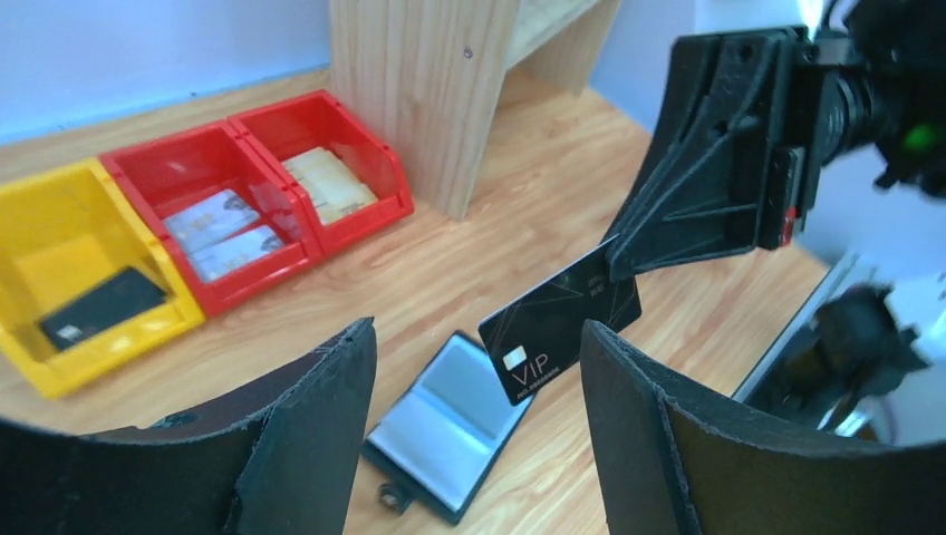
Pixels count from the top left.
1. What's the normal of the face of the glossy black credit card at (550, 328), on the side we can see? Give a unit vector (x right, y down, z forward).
(0.35, 0.17, -0.92)
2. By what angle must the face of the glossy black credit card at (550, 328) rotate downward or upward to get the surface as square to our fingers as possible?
turn it 40° downward
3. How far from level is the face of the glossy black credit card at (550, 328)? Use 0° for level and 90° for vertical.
46°
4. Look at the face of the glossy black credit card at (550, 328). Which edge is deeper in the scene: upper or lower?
the lower edge
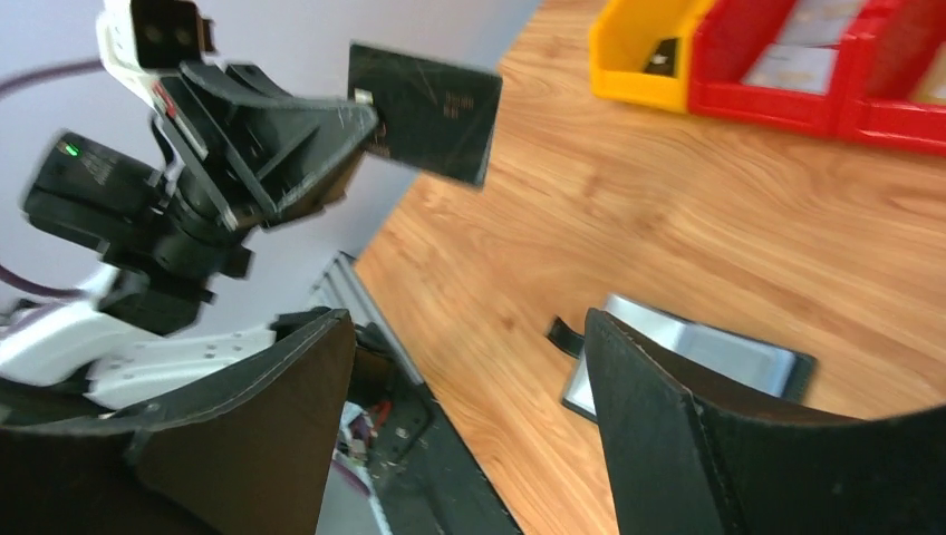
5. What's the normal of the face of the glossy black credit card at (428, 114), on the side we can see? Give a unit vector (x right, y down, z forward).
(-0.44, 0.31, -0.84)
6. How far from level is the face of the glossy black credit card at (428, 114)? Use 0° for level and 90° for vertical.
46°
